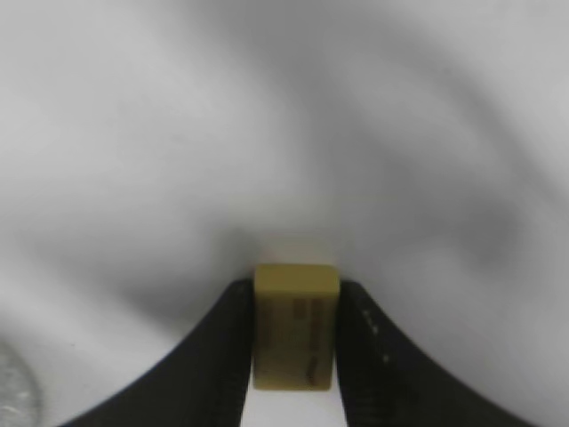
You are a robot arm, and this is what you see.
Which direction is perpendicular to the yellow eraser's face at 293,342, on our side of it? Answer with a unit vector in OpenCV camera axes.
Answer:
[-0.02, 0.38, -0.92]
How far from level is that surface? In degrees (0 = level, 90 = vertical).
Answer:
2 degrees
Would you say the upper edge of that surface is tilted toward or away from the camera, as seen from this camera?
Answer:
Toward the camera
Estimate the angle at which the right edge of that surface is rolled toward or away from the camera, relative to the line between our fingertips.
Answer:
1 degree toward the camera
